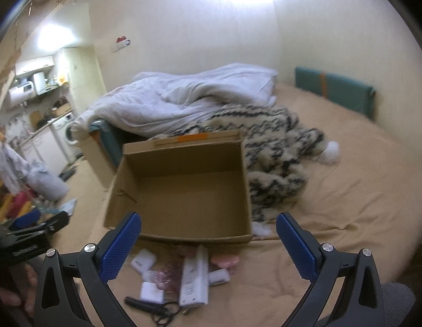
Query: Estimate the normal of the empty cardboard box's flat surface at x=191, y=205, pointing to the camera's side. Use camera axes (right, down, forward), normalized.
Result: [-0.18, -0.59, -0.79]
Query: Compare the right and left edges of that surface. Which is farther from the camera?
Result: Left.
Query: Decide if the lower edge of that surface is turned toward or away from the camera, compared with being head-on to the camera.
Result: Toward.
